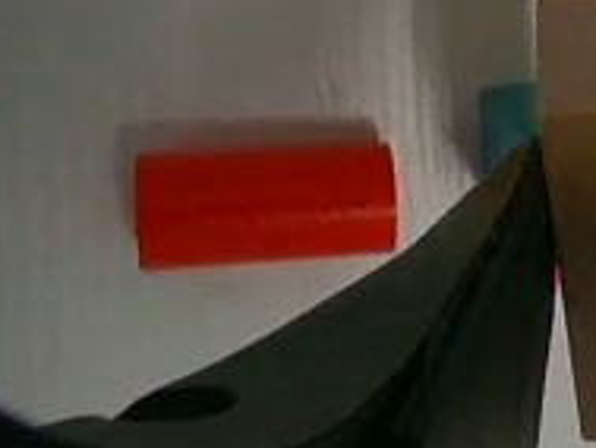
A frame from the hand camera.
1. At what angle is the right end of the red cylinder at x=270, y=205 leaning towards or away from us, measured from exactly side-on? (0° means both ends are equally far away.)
towards by 2 degrees
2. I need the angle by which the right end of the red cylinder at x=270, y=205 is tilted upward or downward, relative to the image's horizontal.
up by 6 degrees
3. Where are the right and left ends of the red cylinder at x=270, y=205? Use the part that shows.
x=396, y=192 and x=135, y=219
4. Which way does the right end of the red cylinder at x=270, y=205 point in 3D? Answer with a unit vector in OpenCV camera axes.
x=1.00, y=-0.09, z=-0.01
